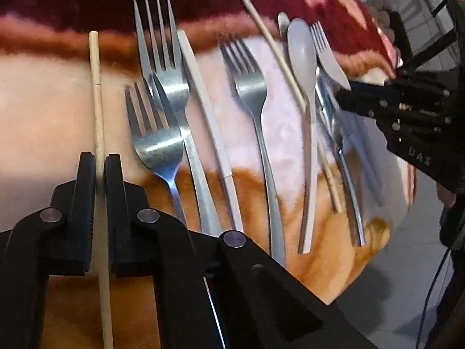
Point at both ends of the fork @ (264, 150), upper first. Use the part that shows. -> (233, 35) and (276, 267)
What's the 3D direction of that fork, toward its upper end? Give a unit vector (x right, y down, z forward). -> x=-0.19, y=-0.98, z=-0.11
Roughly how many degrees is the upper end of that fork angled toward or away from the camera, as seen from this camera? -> 4 degrees toward the camera.
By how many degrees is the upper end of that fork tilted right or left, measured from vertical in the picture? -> 10 degrees left.
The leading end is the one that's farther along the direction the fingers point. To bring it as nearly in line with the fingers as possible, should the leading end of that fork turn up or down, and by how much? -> Turn it 58 degrees down.
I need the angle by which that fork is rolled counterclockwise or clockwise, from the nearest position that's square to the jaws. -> 10 degrees counterclockwise.
